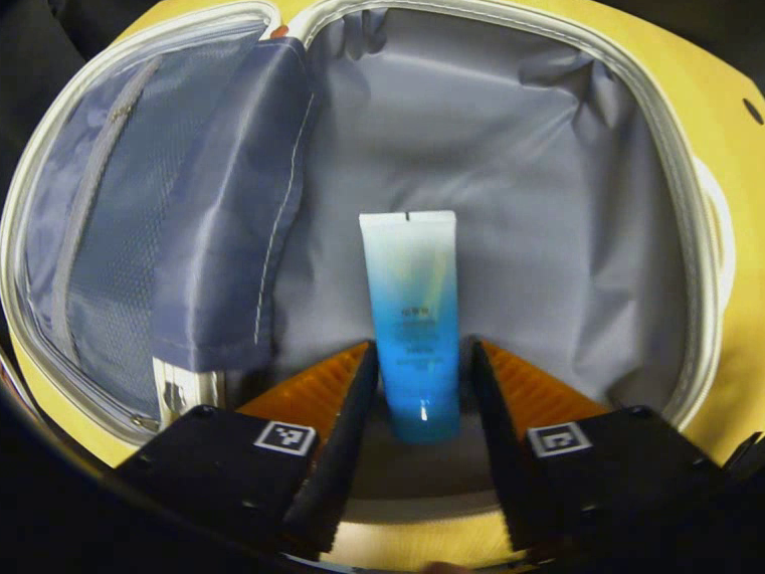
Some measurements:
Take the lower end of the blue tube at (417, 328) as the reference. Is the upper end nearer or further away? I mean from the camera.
Nearer
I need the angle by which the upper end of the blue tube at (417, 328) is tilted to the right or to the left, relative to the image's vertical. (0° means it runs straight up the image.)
7° to the left
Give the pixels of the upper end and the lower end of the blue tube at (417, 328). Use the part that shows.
(403, 211) and (434, 442)
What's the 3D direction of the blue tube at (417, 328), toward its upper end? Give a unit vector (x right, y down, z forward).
(-0.11, -0.97, -0.24)
